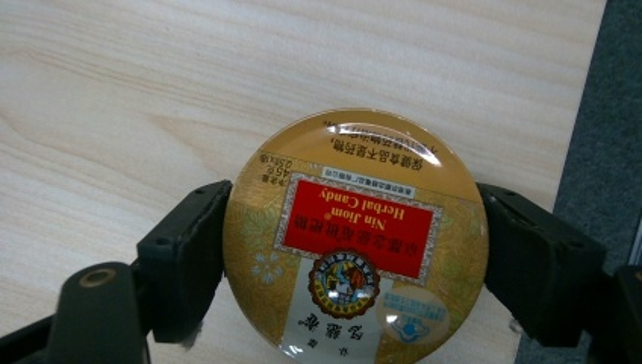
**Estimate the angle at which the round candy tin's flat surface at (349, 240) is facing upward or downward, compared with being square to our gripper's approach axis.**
21° upward

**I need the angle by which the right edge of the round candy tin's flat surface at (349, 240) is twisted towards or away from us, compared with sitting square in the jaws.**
2° towards us

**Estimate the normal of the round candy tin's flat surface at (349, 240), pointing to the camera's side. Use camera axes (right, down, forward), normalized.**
x=-0.03, y=-0.05, z=-1.00

